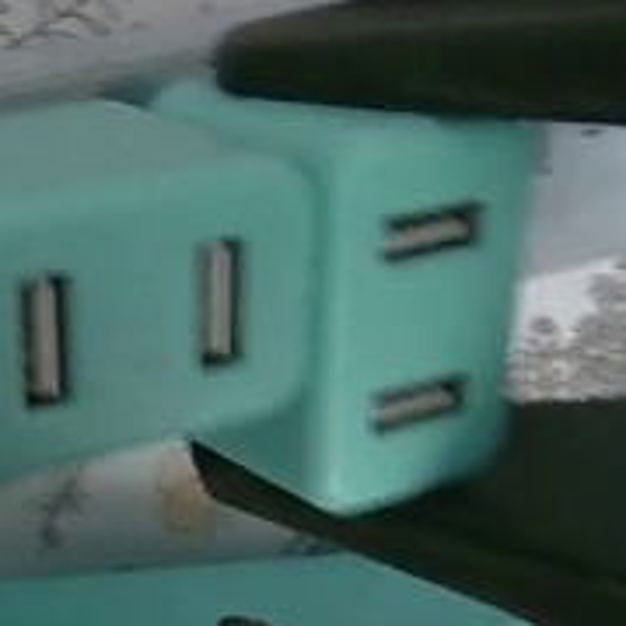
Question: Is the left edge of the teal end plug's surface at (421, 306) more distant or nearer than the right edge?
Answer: Nearer.

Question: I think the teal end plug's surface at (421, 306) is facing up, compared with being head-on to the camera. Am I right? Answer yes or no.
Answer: No.

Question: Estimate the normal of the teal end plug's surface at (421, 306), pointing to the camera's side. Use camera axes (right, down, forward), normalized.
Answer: x=0.63, y=0.29, z=-0.72

